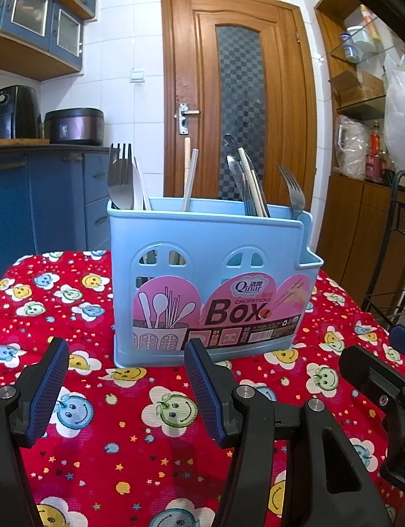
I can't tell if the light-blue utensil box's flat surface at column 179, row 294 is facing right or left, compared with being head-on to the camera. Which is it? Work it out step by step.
Normal (right, down, forward): x=0.22, y=0.39, z=-0.89
Result: Right.
